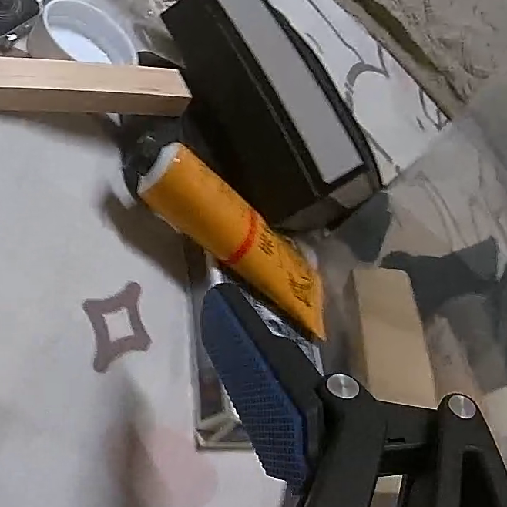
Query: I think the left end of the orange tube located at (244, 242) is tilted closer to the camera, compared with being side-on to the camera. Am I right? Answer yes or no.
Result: yes
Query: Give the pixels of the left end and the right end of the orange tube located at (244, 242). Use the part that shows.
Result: (152, 162) and (333, 324)
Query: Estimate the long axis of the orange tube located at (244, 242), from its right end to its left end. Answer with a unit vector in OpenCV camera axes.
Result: [-0.65, -0.57, -0.51]
